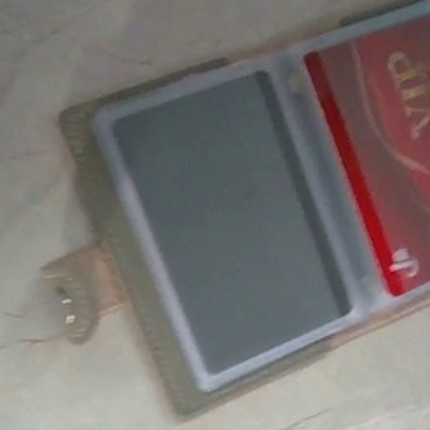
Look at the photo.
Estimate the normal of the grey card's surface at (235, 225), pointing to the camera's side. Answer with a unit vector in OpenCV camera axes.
(0.19, -0.02, -0.98)
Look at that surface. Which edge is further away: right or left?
the right edge
